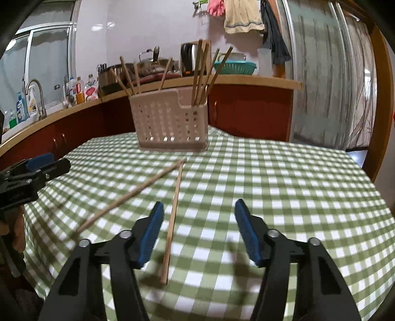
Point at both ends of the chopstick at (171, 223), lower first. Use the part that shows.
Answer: (163, 284) and (182, 162)
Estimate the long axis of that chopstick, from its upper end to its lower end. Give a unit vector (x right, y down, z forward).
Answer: [-0.01, 0.49, -0.87]
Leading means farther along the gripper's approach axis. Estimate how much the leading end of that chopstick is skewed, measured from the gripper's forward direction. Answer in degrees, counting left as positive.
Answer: 0
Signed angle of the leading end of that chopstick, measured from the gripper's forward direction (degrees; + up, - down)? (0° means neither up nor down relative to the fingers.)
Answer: 17
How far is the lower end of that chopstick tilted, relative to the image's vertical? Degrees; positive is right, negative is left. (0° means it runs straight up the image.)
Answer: -9
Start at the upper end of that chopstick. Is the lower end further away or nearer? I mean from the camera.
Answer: nearer
